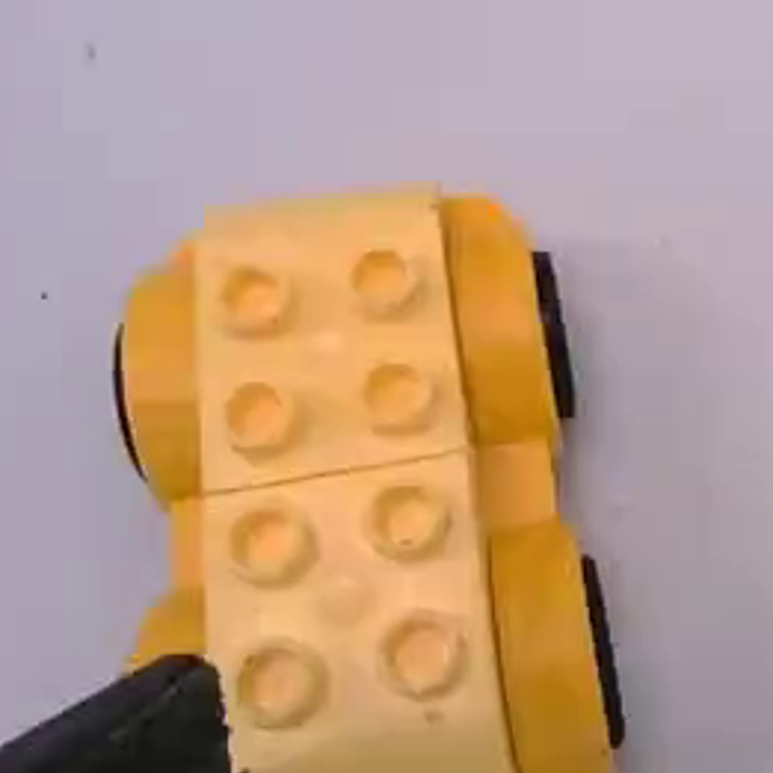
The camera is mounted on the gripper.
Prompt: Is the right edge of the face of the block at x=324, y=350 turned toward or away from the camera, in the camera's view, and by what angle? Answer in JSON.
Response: {"direction": "toward", "degrees": 12}

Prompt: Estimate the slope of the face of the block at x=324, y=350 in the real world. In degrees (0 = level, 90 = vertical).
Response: 2 degrees

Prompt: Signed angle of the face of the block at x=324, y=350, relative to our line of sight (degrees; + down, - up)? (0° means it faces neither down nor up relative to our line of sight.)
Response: -24

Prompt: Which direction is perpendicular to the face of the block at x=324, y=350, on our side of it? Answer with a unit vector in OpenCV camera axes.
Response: (-0.16, -0.37, -0.92)

